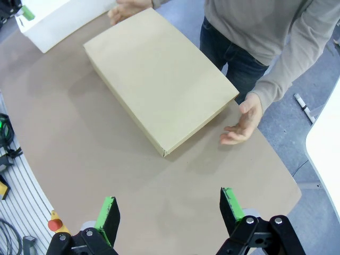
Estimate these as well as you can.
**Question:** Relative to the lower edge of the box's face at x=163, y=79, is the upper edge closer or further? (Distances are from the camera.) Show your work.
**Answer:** Normal (right, down, forward): x=0.06, y=-0.23, z=-0.97
Result: further

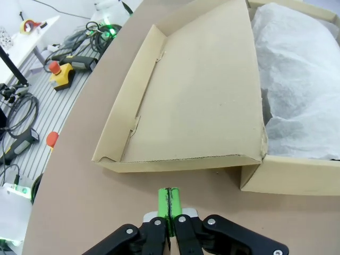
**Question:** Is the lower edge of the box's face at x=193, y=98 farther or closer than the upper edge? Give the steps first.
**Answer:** Normal (right, down, forward): x=-0.70, y=-0.45, z=-0.55
Result: closer

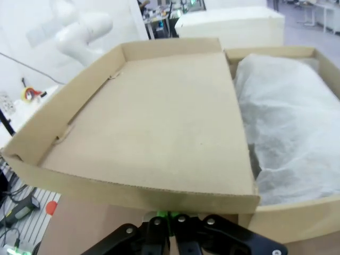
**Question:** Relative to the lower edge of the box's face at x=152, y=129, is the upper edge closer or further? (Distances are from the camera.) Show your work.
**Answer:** Normal (right, down, forward): x=-0.13, y=-0.78, z=-0.61
Result: further

